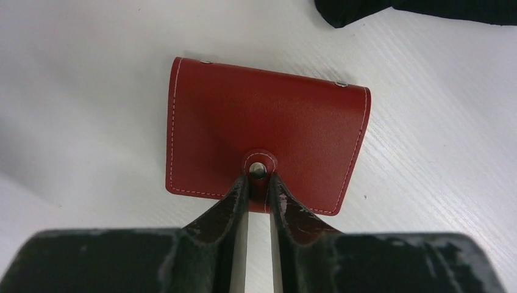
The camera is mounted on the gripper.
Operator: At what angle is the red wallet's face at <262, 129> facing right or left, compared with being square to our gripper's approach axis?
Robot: right by 2 deg
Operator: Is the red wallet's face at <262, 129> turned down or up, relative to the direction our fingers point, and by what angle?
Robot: up by 35 deg
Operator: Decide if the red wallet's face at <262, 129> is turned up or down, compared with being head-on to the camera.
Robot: down
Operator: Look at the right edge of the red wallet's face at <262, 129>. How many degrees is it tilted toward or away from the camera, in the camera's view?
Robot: away from the camera by 2 deg
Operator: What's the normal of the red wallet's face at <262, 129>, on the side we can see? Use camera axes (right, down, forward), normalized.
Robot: [0.02, 0.26, -0.96]
